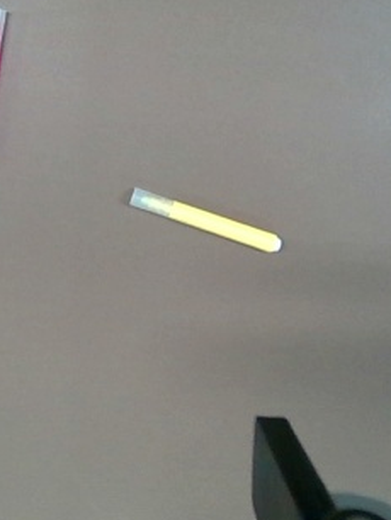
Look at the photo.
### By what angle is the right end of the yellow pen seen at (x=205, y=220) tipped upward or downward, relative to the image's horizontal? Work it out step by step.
Ends: right (x=281, y=246); left (x=131, y=196)
Result: Down by 18 deg.

